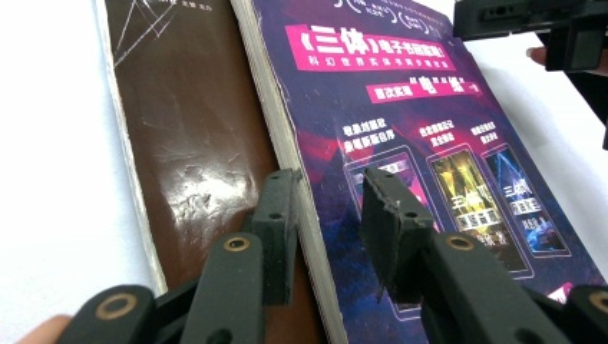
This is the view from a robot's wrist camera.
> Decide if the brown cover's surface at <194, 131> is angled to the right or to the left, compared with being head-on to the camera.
to the right
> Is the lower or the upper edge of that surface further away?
the upper edge
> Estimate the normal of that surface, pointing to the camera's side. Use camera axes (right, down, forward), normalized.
x=0.52, y=-0.40, z=-0.76
